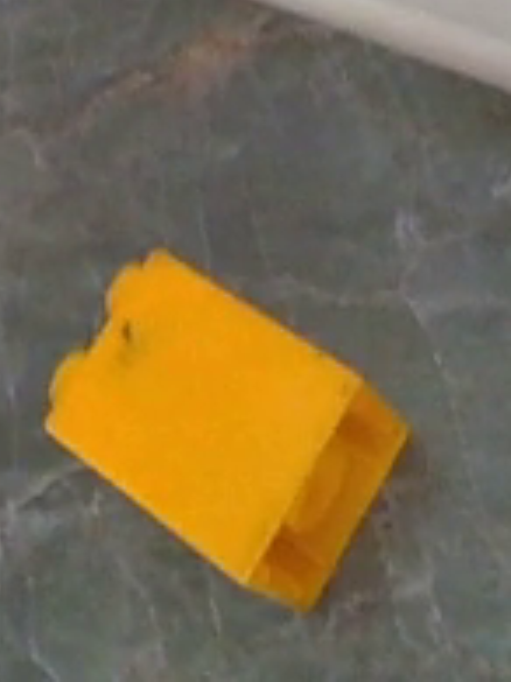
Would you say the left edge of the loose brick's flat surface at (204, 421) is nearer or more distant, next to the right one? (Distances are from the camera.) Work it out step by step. Normal (right, down, forward): [-0.30, -0.26, -0.92]
Result: More distant.
